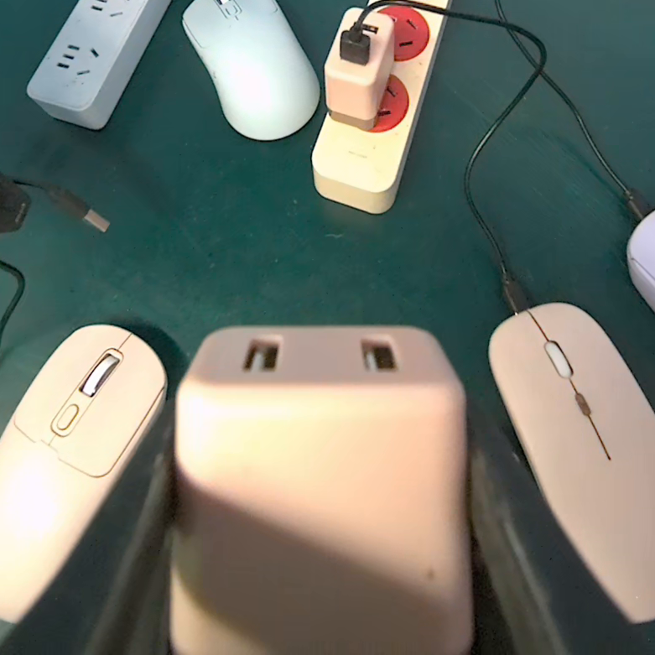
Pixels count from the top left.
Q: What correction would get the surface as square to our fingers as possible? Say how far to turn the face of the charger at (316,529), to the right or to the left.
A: Turn it left by 1°.
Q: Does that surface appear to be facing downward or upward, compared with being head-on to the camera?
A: Down.
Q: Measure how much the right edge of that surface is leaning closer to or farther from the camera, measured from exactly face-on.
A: Farther by 1°.
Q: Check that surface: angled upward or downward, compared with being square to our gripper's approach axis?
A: Up.
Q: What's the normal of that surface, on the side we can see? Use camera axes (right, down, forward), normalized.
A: (0.04, 0.29, -0.96)
